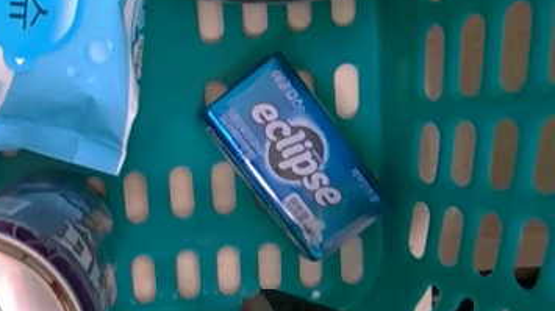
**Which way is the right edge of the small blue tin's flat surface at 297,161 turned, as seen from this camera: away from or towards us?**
Away.

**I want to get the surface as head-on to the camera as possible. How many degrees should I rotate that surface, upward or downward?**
Turn it 2 degrees up.

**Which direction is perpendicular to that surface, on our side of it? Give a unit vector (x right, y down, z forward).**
x=0.22, y=0.02, z=-0.97

